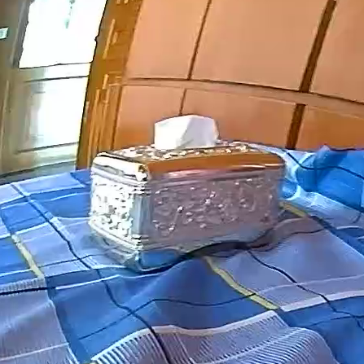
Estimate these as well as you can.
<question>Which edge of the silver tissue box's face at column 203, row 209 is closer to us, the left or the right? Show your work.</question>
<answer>Normal (right, down, forward): x=0.52, y=0.19, z=-0.83
Result: Left</answer>
